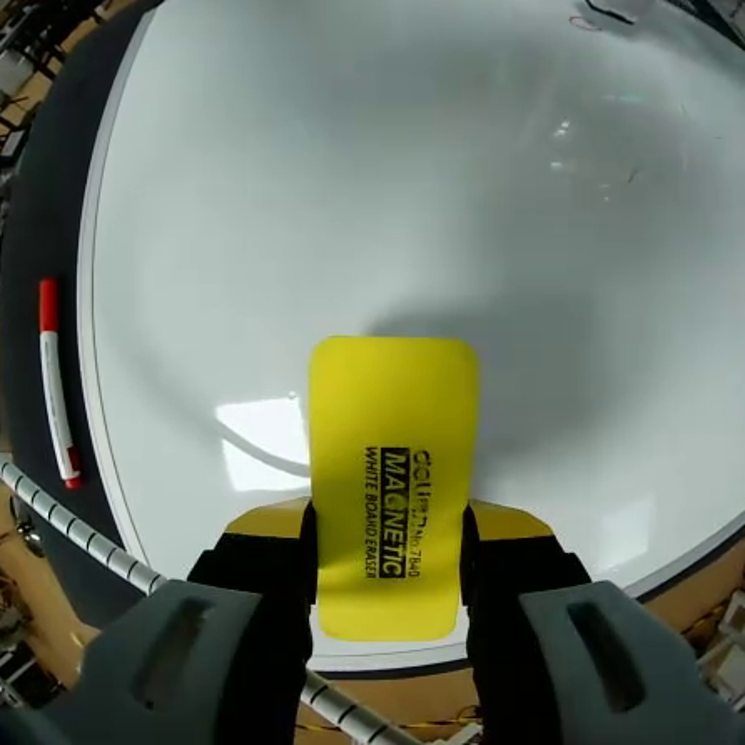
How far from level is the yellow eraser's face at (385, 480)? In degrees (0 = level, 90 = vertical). 5 deg.
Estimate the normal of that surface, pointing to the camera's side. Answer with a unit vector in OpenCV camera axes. (-0.02, -0.02, -1.00)
